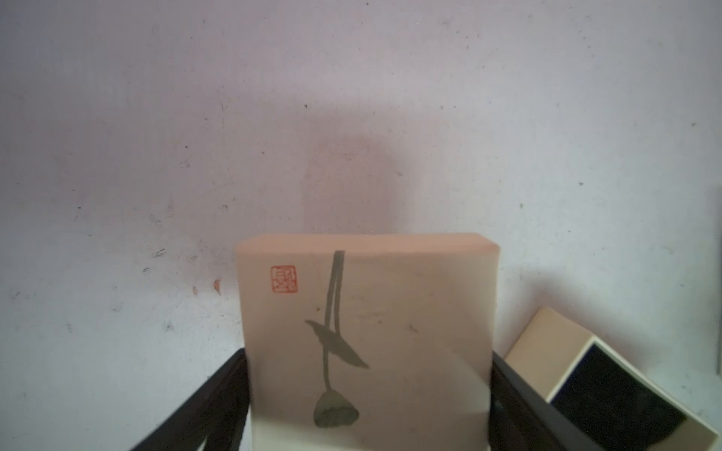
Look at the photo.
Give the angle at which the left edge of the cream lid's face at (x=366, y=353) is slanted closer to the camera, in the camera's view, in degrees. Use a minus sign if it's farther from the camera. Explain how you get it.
Normal (right, down, forward): (-0.07, 0.16, -0.98)
Result: -4
